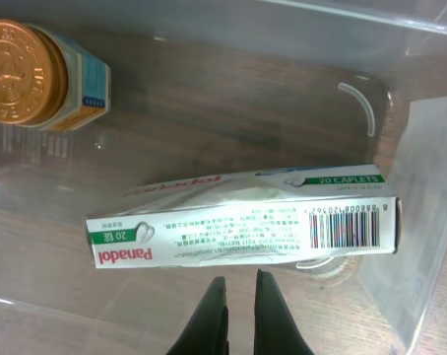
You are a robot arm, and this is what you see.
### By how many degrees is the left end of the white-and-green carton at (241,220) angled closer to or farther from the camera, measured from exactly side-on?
5 degrees farther

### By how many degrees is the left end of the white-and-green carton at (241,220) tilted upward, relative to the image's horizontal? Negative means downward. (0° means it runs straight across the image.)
-6

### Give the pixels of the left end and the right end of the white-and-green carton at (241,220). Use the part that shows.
(86,237) and (399,202)

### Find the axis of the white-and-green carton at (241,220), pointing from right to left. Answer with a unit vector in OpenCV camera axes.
(-0.99, 0.12, 0.11)

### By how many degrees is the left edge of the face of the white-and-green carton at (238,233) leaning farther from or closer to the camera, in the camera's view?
3 degrees farther

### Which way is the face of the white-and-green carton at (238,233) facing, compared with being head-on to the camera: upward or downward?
Down

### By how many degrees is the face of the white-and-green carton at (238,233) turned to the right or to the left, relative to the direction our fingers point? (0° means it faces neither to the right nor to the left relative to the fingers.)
5 degrees left

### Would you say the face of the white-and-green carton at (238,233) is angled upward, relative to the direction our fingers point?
Yes

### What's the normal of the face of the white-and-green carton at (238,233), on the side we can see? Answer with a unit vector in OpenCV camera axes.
(-0.10, 0.18, -0.98)

